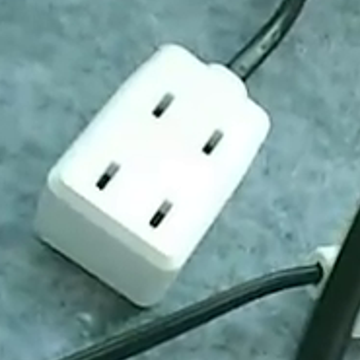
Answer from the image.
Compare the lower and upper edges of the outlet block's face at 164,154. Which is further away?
Upper.
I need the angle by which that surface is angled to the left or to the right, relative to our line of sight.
21 degrees right.
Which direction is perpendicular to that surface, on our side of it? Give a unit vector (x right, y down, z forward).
(0.31, -0.53, -0.79)
